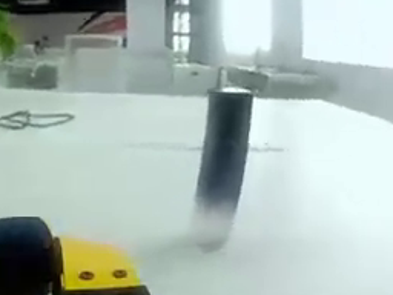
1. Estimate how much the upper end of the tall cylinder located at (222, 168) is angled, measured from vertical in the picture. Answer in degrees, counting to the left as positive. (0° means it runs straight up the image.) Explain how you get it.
Ends: upper (230, 87); lower (206, 247)
Result: -9
